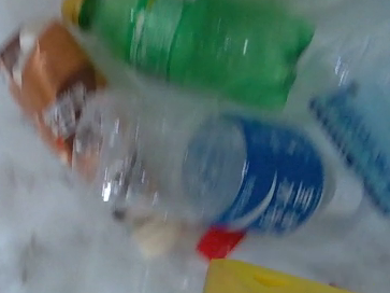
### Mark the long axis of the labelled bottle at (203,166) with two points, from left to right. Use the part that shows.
(74,144) and (363,194)

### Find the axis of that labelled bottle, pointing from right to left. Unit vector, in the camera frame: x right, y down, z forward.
[-0.89, -0.16, -0.42]

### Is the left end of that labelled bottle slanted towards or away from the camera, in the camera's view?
towards

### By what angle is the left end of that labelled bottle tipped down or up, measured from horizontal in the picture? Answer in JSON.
{"direction": "up", "degrees": 10}

